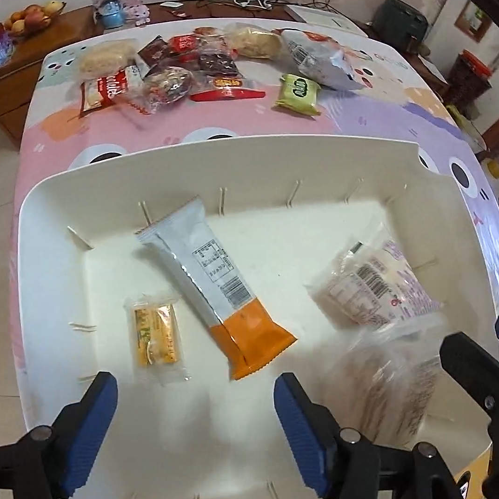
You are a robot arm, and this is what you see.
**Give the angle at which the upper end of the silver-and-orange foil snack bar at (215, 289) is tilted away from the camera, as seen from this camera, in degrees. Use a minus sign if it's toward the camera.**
9

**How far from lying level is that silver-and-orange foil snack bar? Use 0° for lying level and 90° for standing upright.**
1°

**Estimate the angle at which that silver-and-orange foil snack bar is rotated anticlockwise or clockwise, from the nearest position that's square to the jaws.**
anticlockwise by 33°

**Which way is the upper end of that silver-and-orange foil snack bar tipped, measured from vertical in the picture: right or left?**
left

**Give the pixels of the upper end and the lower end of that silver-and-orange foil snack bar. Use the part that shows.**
(166, 212) and (262, 367)

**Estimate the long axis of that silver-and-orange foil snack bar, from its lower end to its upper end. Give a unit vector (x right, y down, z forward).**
[-0.54, -0.82, 0.20]

